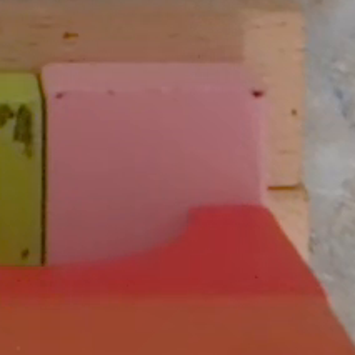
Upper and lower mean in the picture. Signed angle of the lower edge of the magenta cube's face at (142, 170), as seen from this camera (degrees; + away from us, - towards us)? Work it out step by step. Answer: Normal (right, down, forward): [0.18, -0.06, -0.98]
Result: -4
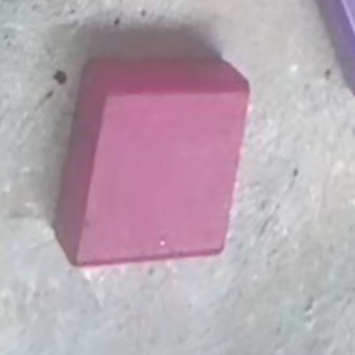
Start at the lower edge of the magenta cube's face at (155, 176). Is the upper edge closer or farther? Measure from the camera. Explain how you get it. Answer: Normal (right, down, forward): [0.29, 0.38, -0.88]
Result: Closer.
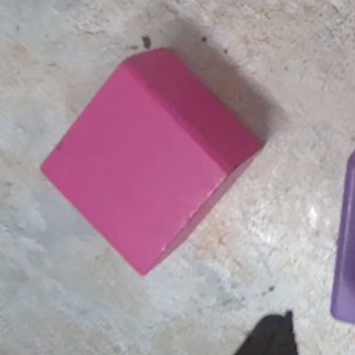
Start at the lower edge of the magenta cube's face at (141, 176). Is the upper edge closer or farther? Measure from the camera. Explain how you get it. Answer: Normal (right, down, forward): [-0.49, 0.34, -0.81]
Result: Closer.
